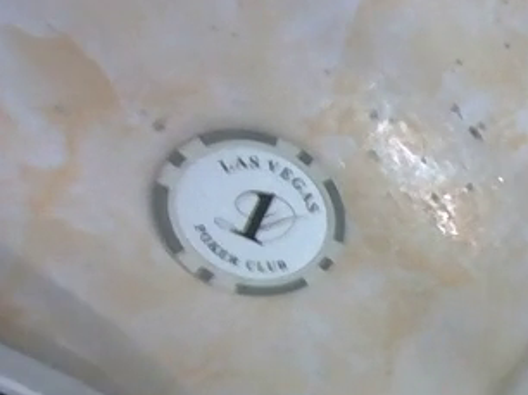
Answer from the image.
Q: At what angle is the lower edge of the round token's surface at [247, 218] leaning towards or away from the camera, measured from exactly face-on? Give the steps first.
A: Normal (right, down, forward): x=0.09, y=-0.05, z=-0.99
Result: 1 deg towards the camera
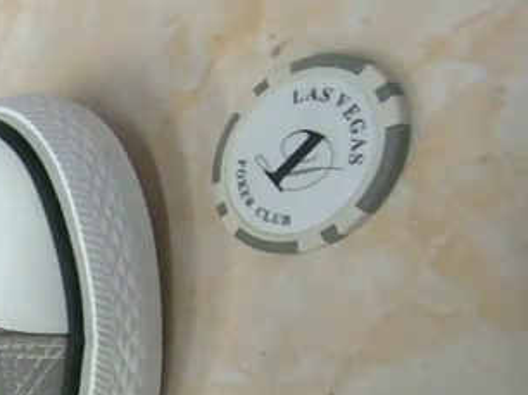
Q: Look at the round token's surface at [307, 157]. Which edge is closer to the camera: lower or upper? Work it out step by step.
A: Normal (right, down, forward): x=-0.60, y=-0.10, z=-0.80
Result: The lower edge
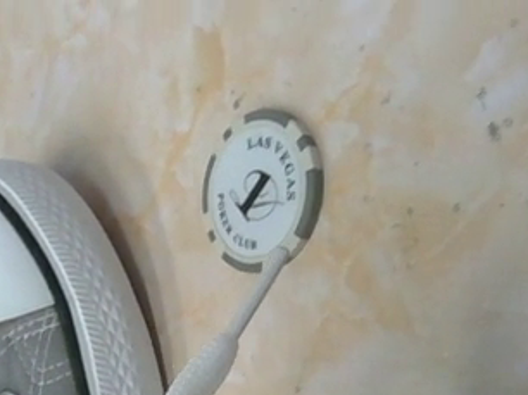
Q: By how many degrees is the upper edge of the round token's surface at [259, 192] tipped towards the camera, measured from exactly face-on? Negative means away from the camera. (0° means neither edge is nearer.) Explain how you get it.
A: Normal (right, down, forward): x=-0.71, y=-0.07, z=-0.70
Result: -6
